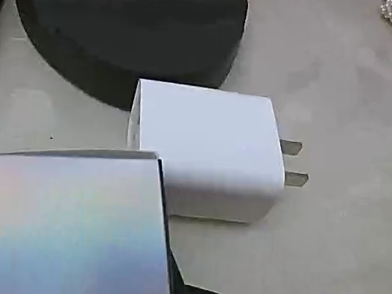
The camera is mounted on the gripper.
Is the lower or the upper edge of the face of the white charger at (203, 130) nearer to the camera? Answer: lower
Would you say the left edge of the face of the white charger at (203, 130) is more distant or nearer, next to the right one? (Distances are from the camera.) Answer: nearer
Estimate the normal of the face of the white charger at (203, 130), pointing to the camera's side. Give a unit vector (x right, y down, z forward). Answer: (0.25, -0.64, -0.72)
